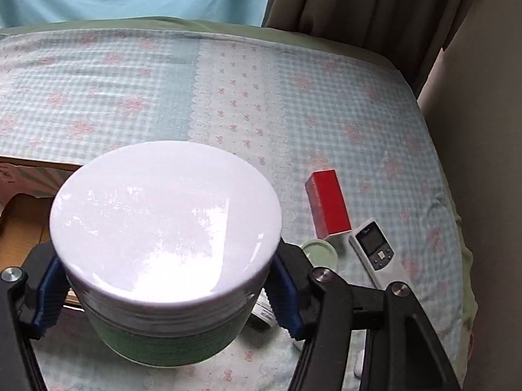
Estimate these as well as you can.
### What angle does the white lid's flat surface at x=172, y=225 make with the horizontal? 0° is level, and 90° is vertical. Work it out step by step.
Normal (right, down, forward): [0.20, -0.63, -0.75]
Up: [0.23, -0.43, -0.87]
Result: 14°

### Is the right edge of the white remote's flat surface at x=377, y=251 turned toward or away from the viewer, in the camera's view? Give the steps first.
Normal (right, down, forward): [0.15, -0.43, -0.89]
Result: away

